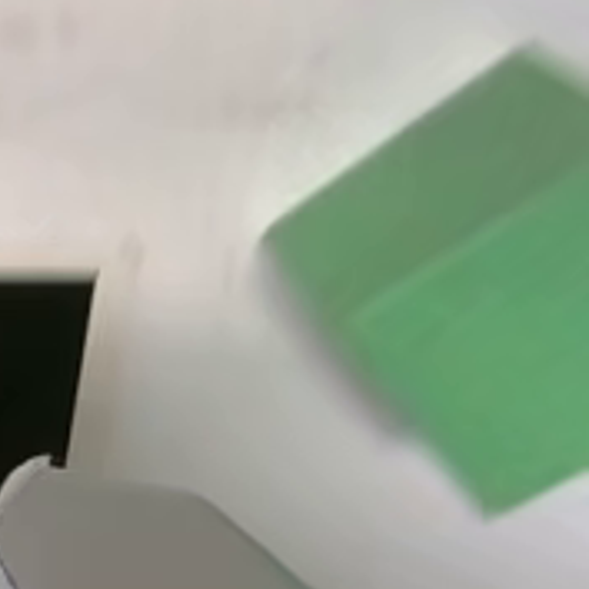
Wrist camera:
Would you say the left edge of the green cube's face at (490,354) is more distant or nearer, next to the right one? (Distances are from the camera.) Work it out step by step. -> Normal (right, down, forward): [0.22, 0.38, -0.90]
Result: nearer
